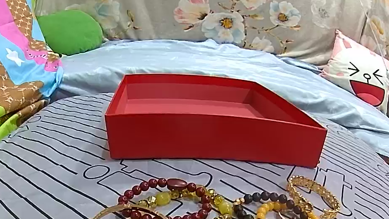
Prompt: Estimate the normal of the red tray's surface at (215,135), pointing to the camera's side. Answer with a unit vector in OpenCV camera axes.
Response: [0.14, 0.33, -0.93]

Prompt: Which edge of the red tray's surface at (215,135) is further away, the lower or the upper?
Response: Lower

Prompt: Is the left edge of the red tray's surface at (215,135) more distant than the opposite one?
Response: No

